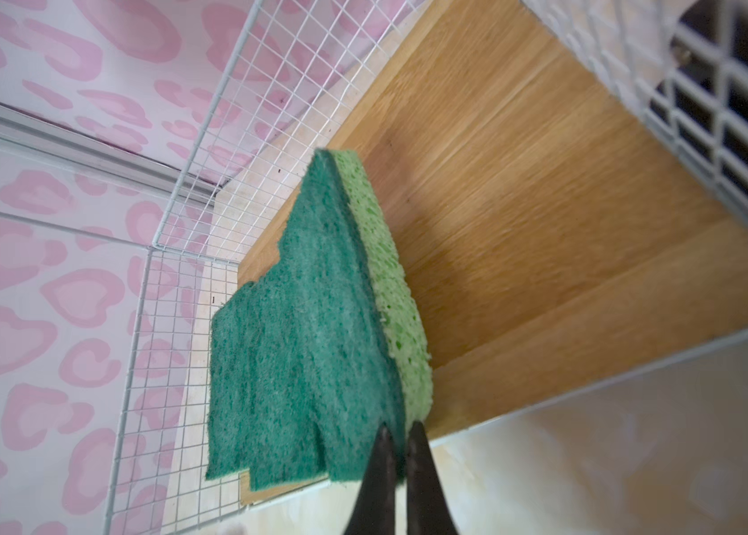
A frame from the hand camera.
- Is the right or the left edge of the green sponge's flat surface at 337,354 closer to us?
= Right.
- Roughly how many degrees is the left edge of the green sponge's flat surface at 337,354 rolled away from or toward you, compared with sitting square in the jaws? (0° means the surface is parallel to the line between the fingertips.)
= 46 degrees away.
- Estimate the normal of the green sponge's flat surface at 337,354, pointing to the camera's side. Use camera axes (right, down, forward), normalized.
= [-0.77, -0.03, -0.64]
